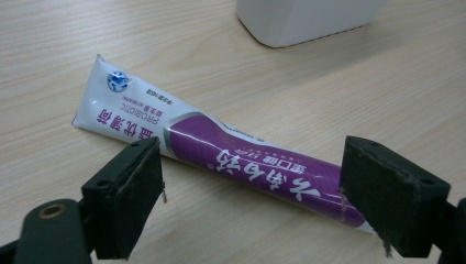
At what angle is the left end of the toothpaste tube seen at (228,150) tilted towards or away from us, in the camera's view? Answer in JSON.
{"direction": "away", "degrees": 10}
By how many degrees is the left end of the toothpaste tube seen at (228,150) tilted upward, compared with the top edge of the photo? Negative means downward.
25
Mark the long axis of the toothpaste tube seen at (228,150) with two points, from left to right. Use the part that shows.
(83,84) and (375,218)
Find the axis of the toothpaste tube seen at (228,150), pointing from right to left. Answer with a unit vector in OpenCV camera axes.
x=-0.90, y=-0.40, z=0.13
